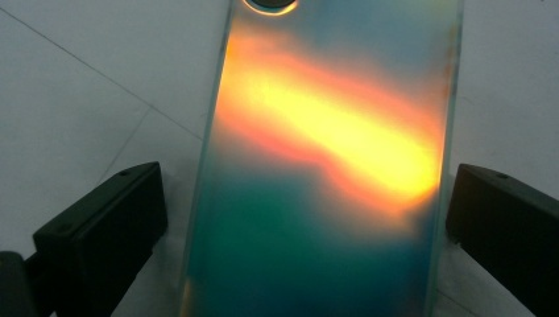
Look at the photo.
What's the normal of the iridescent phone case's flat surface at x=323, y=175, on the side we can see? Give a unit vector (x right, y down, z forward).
x=-0.01, y=-0.09, z=-1.00

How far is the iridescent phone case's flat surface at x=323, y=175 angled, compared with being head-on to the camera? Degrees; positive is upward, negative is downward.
2

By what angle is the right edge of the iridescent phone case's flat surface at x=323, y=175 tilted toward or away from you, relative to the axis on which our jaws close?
toward by 1°

